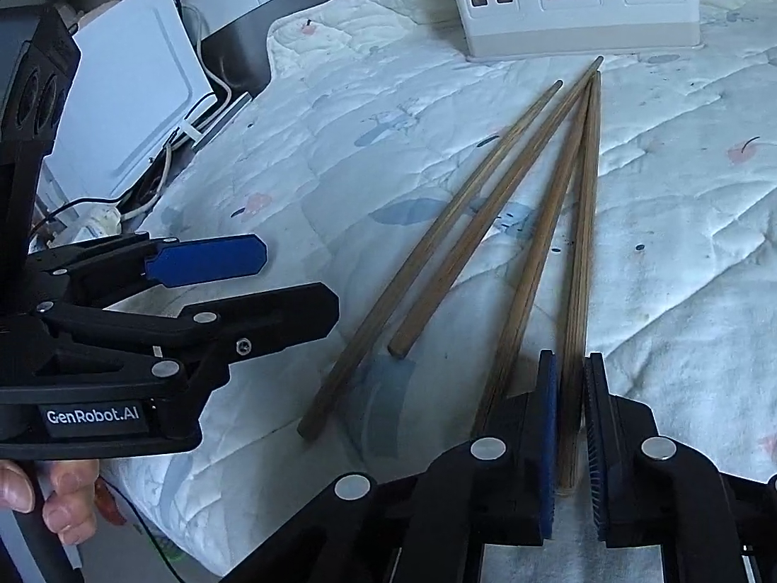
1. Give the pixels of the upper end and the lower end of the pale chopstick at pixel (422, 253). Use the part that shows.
(559, 80) and (303, 437)
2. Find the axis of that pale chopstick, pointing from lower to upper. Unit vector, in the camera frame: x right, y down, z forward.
x=0.55, y=-0.76, z=0.35
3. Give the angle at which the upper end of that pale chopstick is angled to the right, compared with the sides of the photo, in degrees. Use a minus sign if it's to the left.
36
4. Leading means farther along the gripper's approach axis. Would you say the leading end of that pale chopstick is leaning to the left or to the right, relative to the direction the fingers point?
Right
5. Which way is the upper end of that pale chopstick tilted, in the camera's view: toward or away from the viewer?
Away
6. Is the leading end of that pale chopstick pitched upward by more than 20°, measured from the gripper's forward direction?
Yes
